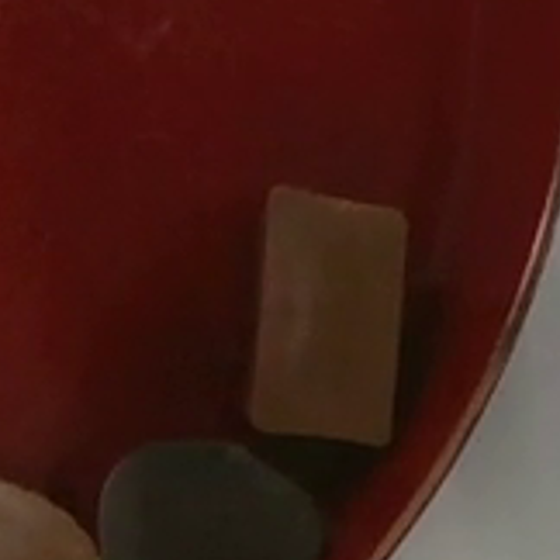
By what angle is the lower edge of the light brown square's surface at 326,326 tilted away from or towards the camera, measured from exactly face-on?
Towards by 6°
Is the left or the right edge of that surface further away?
Right
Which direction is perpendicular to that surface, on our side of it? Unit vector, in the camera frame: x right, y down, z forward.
x=0.21, y=-0.13, z=-0.97
